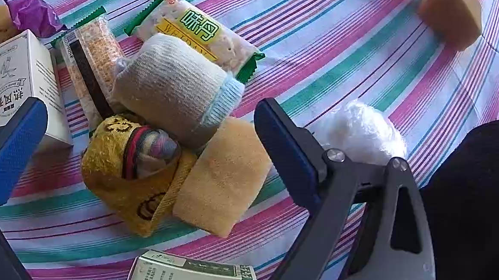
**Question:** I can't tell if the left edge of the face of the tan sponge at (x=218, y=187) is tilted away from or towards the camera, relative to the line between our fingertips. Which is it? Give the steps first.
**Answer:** Normal (right, down, forward): (0.01, -0.19, -0.98)
Line between the fingertips: (0.93, -0.08, 0.36)
Result: away from the camera

